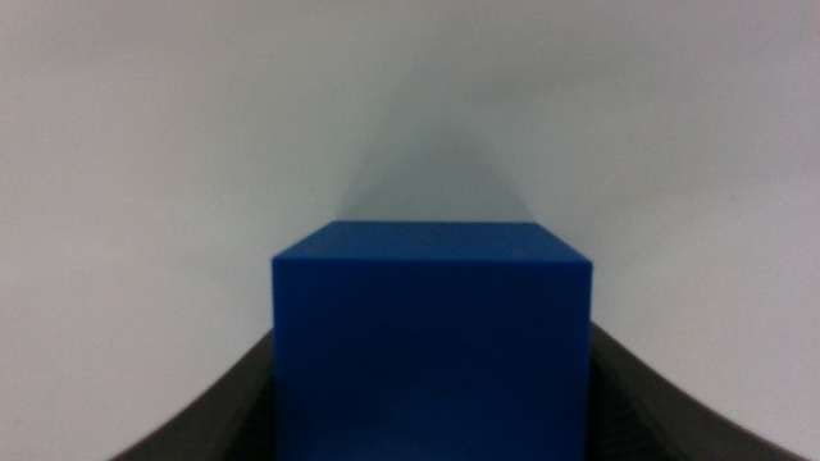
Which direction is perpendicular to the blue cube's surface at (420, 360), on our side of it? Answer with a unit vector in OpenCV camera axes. (-0.01, 0.10, -1.00)
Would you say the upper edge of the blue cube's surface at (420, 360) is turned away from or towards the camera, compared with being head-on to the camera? towards
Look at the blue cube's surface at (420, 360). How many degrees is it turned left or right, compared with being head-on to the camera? 0 deg
